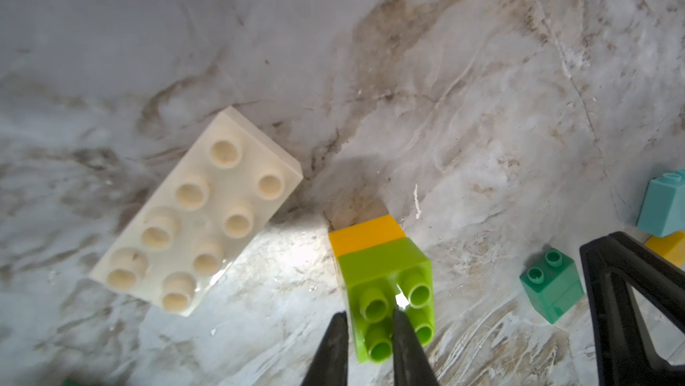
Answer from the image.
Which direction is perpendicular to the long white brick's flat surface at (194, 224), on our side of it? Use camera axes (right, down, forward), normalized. (0.21, 0.39, -0.90)
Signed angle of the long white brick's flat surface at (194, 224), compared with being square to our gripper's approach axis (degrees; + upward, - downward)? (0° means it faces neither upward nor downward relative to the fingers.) 6
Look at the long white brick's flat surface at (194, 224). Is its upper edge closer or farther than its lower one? Closer.
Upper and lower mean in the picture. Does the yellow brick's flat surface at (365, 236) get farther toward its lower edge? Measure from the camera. No.
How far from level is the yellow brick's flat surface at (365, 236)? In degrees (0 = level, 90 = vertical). 90°.
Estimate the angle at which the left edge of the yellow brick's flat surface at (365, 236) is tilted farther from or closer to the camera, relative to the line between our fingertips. 5° farther from the camera.
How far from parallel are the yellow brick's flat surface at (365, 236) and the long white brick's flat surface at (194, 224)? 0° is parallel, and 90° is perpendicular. 89°.
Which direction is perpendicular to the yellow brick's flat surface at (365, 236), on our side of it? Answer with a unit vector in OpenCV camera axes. (-0.14, -0.90, -0.41)
